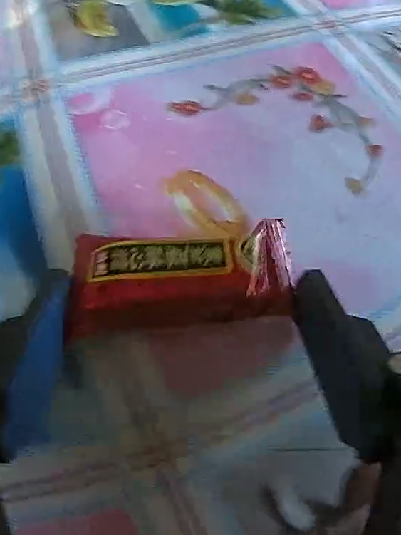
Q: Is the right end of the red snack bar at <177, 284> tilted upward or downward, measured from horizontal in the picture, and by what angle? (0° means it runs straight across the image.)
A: upward by 4 deg
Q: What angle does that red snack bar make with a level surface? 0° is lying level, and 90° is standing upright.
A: 2 deg
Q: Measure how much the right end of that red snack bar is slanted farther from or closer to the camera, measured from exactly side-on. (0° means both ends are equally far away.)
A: farther from the camera by 4 deg
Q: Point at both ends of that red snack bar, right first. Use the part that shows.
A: <291, 273> and <62, 289>
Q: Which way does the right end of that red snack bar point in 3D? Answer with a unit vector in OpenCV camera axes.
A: [0.99, -0.07, 0.13]
